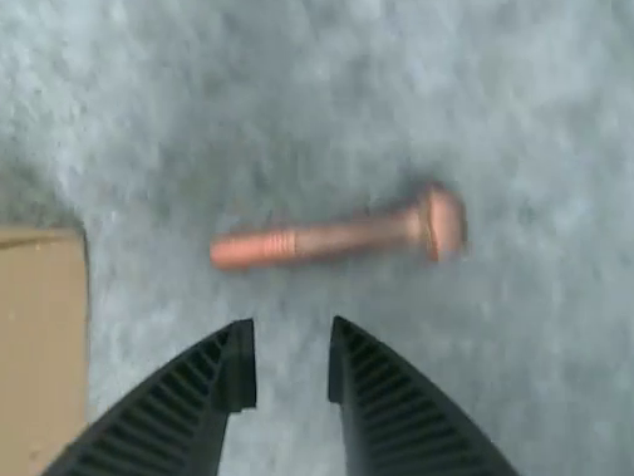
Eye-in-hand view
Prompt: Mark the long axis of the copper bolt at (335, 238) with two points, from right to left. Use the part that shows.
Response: (465, 218) and (210, 258)

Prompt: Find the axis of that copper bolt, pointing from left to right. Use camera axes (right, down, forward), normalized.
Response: (0.91, -0.14, -0.40)

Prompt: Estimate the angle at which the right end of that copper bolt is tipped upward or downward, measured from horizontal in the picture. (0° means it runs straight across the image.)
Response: Upward by 9 deg

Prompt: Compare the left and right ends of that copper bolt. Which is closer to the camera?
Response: The right end

